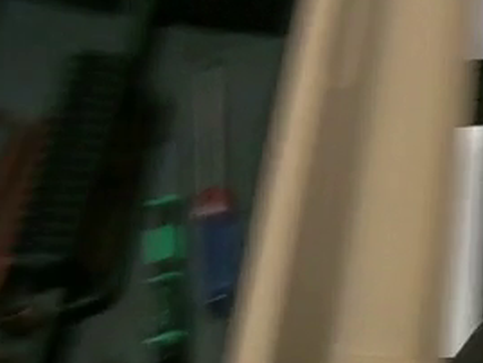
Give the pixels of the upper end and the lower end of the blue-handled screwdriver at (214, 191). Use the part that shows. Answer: (205, 61) and (223, 317)
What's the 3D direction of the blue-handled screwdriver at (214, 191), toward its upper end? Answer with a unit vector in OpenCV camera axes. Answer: x=-0.06, y=-0.88, z=0.47
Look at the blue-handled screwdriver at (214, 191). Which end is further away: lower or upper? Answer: the upper end
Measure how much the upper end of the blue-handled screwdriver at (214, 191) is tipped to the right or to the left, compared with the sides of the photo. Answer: to the left by 4°
